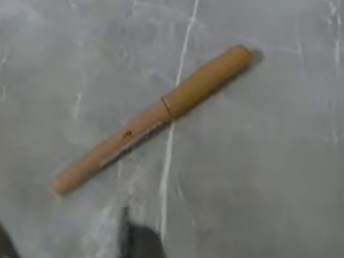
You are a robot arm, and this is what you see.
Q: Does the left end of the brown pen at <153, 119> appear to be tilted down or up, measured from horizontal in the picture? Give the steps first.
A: Ends: left <54, 190>; right <250, 50>
Result: down
